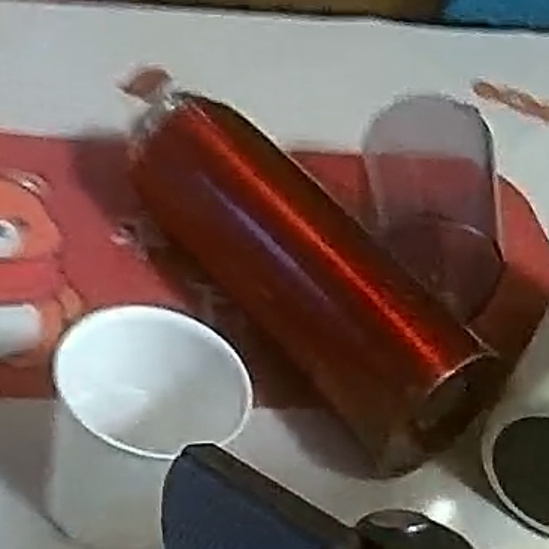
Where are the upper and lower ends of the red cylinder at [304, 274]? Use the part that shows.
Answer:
[150, 111] and [451, 441]
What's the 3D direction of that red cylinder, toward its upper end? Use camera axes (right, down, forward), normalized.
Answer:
[-0.59, -0.63, 0.51]
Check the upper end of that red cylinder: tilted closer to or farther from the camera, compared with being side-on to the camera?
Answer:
farther
